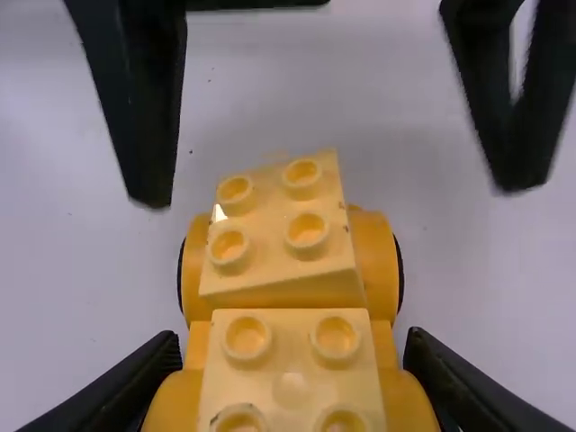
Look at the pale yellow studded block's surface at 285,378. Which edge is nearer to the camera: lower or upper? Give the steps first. Normal (right, down, forward): x=-0.05, y=-0.68, z=-0.73
Result: lower
